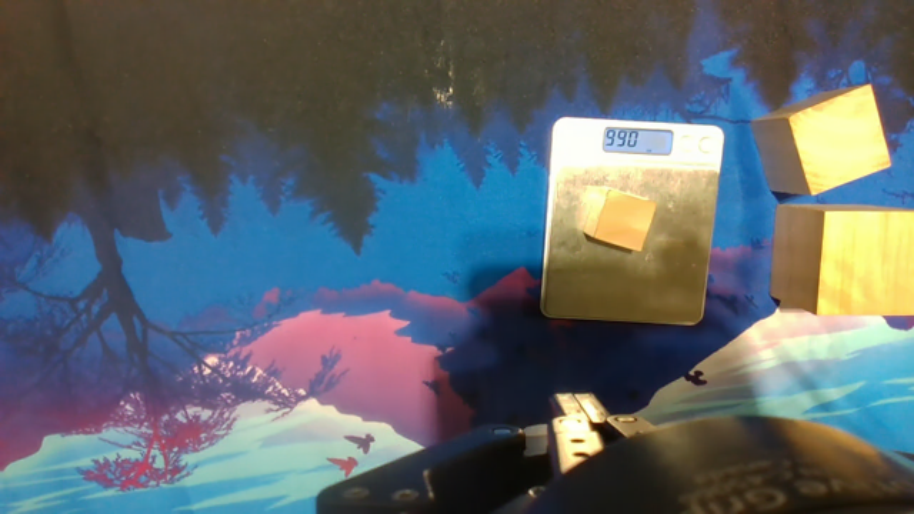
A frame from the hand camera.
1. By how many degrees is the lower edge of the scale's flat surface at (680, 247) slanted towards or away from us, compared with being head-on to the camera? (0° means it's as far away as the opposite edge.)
away by 8 deg
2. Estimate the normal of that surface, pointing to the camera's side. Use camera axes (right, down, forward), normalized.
(-0.01, 0.14, -0.99)
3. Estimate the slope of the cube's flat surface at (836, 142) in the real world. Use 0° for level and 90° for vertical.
3 deg
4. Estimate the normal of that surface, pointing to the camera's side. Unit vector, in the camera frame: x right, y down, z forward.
(-0.05, 0.14, -0.99)
